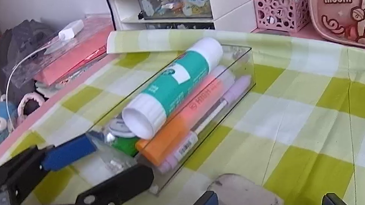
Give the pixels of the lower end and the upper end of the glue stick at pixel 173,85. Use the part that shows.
132,132 and 217,41

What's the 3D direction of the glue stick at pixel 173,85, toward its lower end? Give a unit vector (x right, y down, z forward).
(-0.55, 0.63, -0.54)

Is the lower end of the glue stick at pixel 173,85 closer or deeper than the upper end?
Closer

